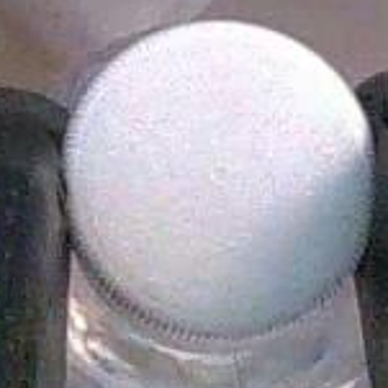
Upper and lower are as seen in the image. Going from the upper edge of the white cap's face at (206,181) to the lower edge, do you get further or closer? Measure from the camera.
Further.
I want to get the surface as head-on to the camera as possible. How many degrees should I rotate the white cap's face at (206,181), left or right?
Turn it right by 6 degrees.
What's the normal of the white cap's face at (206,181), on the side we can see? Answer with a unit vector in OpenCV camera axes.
[-0.11, 0.20, -0.97]
